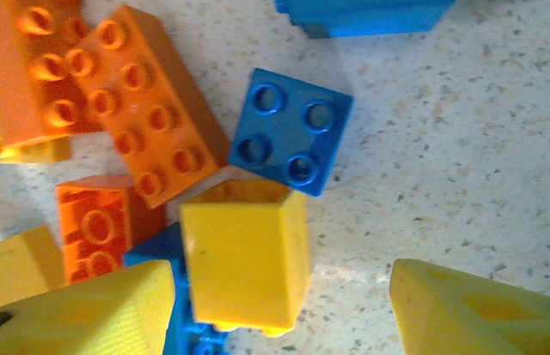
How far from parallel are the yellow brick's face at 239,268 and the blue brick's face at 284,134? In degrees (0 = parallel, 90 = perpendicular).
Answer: 1°
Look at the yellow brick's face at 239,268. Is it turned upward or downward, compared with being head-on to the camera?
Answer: down
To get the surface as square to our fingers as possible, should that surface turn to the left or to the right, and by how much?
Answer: turn it right by 16°
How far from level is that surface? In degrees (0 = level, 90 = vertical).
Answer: 1°
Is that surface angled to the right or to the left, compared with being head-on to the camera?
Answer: left
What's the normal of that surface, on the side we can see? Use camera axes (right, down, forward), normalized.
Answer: x=-0.27, y=0.20, z=-0.94
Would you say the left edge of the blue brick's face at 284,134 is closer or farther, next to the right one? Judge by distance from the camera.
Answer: farther
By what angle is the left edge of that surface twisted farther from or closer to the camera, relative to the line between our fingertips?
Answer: farther by 16°
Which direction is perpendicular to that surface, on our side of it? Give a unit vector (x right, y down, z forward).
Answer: x=-0.28, y=0.18, z=-0.94
